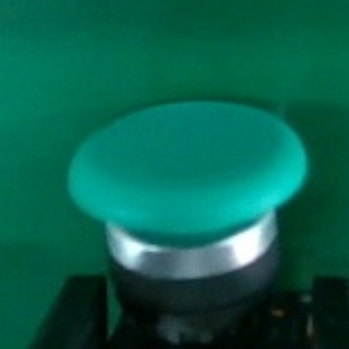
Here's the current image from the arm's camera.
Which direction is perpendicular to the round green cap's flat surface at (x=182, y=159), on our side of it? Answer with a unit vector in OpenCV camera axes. x=-0.12, y=-0.76, z=-0.64
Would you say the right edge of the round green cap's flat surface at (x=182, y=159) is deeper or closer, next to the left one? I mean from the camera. closer
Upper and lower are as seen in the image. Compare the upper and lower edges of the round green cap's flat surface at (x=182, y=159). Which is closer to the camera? the lower edge
